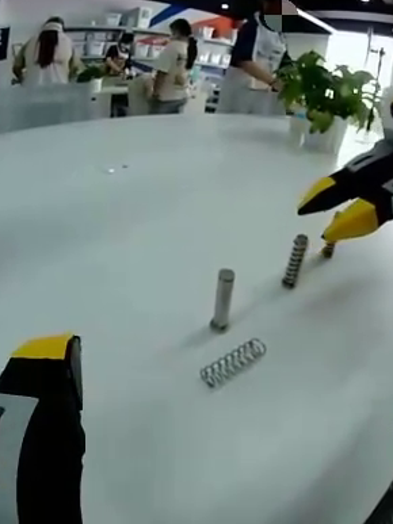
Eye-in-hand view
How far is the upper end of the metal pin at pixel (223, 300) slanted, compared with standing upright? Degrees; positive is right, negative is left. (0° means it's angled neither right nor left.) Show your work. Ends: upper (227, 268); lower (219, 332)
Axis, lower to upper (right, down, forward): [0.05, -0.79, -0.60]
Up: [0.04, -0.80, -0.60]
Result: 1
